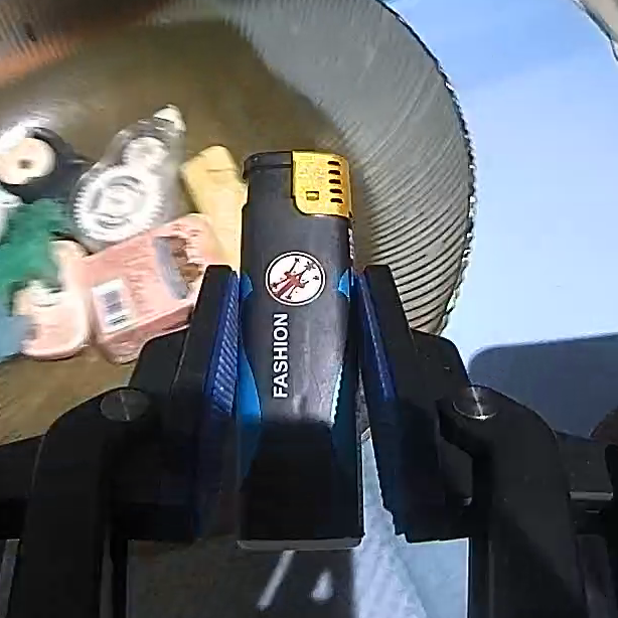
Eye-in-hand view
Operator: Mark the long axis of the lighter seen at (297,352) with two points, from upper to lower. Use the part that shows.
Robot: (296,152) and (297,549)
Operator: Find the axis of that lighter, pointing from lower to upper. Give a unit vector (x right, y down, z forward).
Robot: x=-0.01, y=-0.95, z=0.33
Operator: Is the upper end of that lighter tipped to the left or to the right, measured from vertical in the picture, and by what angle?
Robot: 0°.
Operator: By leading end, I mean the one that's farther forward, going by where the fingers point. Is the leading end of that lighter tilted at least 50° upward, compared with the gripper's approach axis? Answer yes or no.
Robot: No.
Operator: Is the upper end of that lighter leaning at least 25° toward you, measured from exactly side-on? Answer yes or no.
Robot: No.
